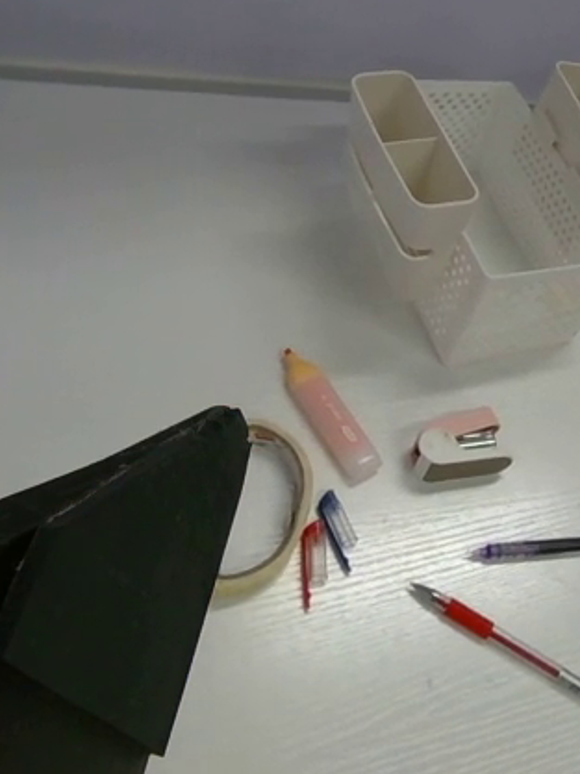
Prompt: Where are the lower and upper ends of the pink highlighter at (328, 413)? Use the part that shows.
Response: (370, 476) and (285, 349)

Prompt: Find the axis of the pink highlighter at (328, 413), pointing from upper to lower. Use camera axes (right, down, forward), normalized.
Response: (0.49, 0.76, -0.43)

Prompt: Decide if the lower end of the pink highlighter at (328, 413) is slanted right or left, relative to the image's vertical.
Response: Right.

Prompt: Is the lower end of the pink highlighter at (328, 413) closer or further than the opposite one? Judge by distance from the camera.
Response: Closer.

